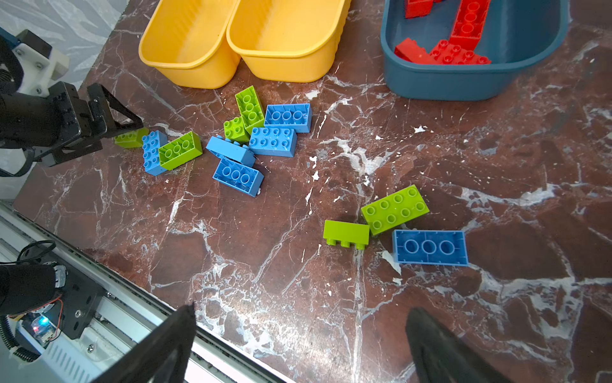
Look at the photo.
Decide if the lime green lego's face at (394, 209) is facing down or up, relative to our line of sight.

Up.

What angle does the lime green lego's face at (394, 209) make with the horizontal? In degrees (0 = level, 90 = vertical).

1 degree.

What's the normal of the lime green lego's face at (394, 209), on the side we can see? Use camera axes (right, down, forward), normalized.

(-0.21, -0.29, -0.93)

